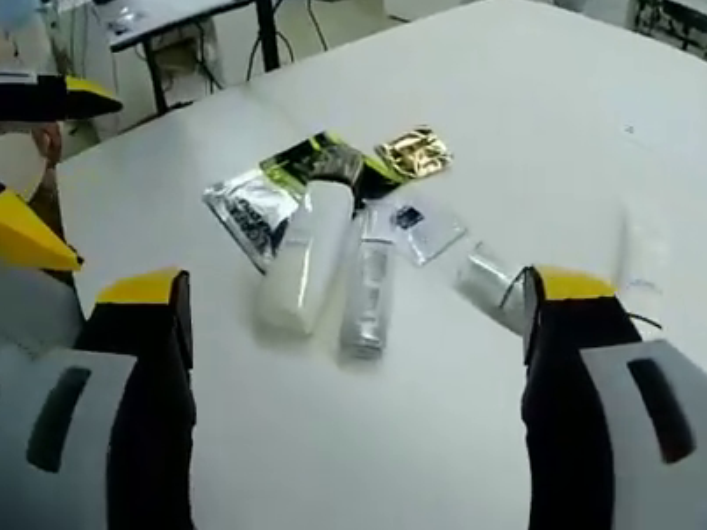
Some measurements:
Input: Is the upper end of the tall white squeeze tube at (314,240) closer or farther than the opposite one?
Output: Farther.
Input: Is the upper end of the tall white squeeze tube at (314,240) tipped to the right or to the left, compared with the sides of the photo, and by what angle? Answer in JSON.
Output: {"direction": "right", "degrees": 21}
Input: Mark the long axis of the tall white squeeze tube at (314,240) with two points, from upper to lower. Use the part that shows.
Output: (347,151) and (281,329)
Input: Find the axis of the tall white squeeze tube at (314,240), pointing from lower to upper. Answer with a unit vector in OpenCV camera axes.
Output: [0.22, -0.82, 0.53]
